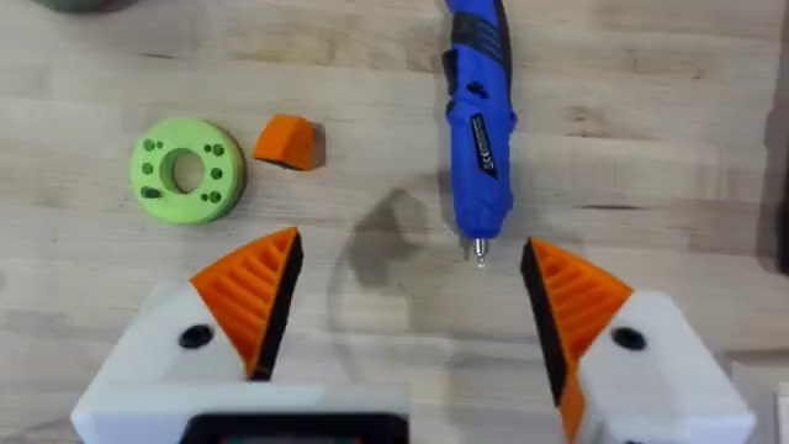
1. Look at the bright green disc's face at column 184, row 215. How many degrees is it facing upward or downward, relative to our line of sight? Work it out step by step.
Normal (right, down, forward): x=-0.04, y=0.03, z=-1.00
Result: 1° down
